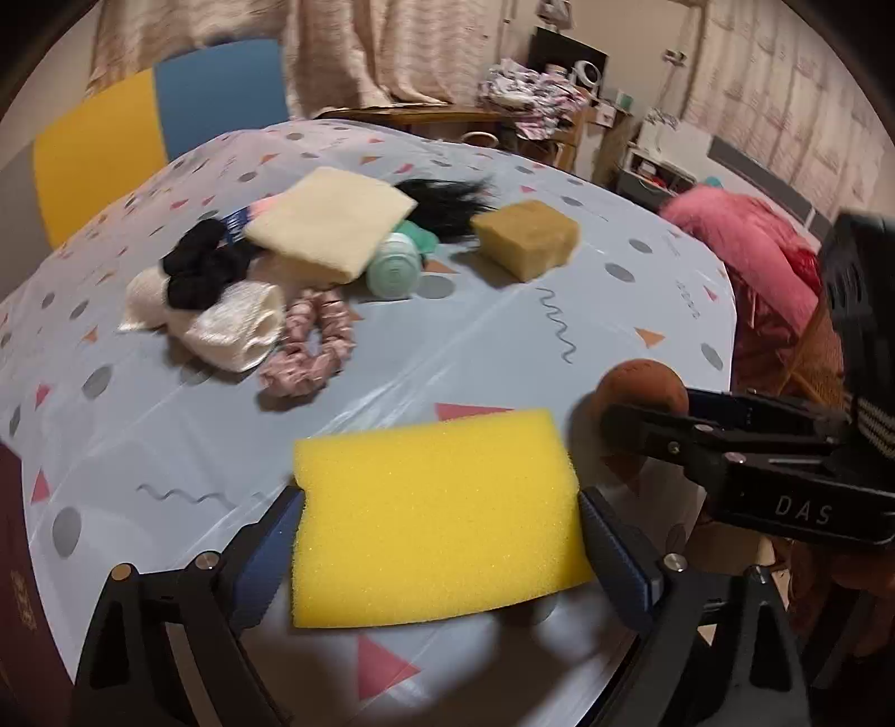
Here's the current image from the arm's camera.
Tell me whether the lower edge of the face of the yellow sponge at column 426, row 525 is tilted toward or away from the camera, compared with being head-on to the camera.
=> Toward
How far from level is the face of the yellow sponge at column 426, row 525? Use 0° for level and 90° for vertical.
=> 7°
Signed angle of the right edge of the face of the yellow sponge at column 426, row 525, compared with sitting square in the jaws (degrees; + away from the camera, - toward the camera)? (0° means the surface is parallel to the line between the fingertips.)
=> 0
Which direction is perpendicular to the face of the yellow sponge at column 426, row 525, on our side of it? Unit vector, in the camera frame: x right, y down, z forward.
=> (0.03, -0.62, -0.79)
